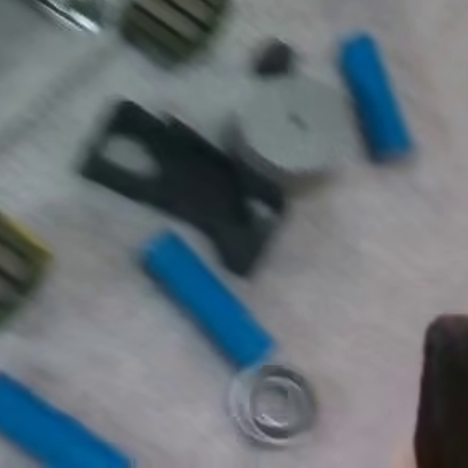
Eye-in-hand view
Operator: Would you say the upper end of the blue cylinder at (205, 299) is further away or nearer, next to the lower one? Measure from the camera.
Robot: Further away
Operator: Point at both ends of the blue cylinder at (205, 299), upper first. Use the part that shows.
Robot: (151, 239) and (261, 362)
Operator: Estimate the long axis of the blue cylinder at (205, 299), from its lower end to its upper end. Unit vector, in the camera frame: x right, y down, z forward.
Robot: [-0.68, -0.72, 0.17]
